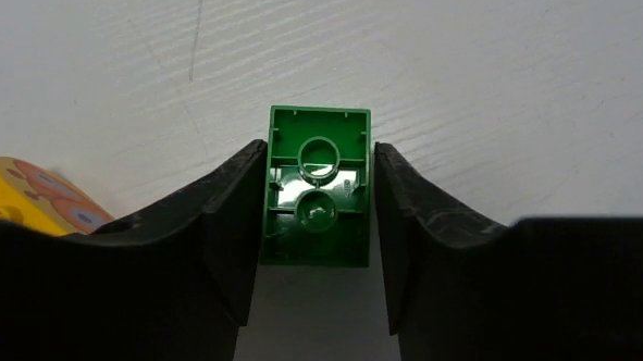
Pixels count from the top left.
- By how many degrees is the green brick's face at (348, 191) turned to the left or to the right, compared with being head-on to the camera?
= 5° right
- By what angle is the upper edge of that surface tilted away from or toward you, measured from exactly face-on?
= 4° away
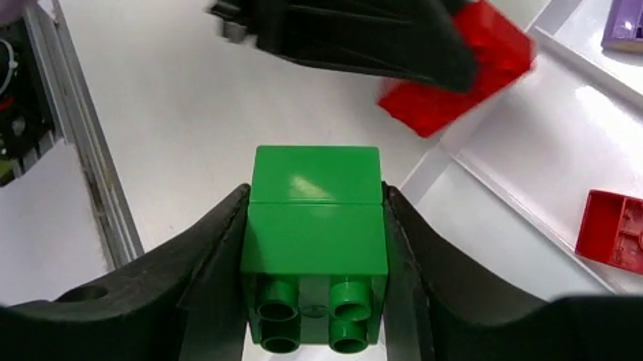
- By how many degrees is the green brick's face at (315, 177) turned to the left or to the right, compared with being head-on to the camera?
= 3° left
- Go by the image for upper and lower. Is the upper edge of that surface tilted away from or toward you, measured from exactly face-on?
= away
